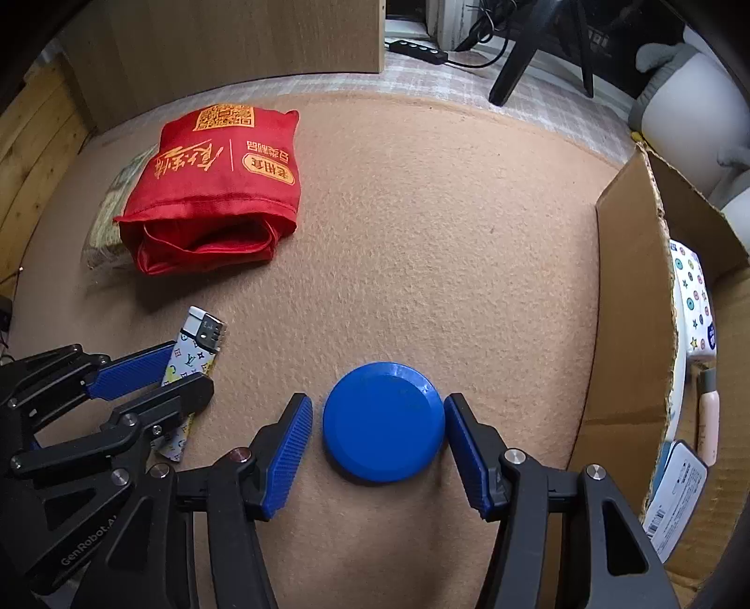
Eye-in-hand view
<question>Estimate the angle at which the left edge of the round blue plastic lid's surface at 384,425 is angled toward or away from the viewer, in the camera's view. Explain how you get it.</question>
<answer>Normal (right, down, forward): (-0.06, -0.25, -0.97)
Result: Away by 2°</answer>
